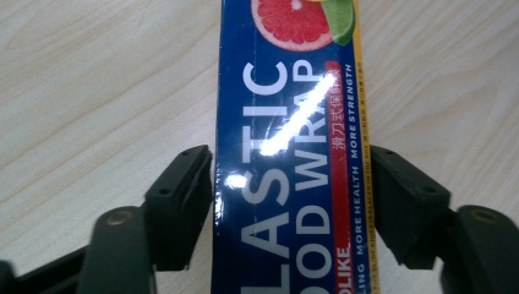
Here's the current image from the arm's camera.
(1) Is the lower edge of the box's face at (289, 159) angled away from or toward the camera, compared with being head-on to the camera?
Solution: toward
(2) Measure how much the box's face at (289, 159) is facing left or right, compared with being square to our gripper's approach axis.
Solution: right by 3°
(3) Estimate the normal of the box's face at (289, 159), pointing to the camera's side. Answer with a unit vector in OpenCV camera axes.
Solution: (0.04, -0.20, -0.98)
